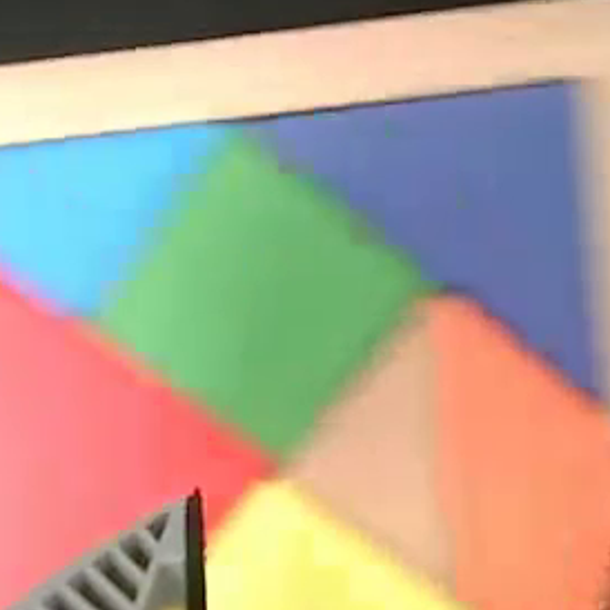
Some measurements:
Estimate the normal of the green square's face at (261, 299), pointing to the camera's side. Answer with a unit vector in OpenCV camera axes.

[0.11, 0.18, -0.98]

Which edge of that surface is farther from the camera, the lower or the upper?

Lower.

